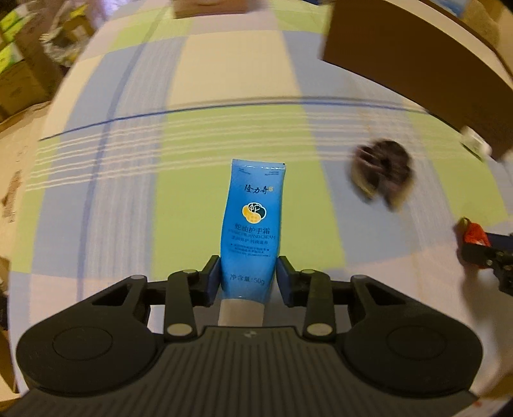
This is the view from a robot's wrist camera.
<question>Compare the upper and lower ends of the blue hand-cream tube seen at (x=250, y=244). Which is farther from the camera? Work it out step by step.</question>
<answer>Ends: upper (x=258, y=160); lower (x=242, y=328)
Axis, lower to upper (right, down, forward): x=0.09, y=-0.95, z=0.28
Result: The upper end.</answer>
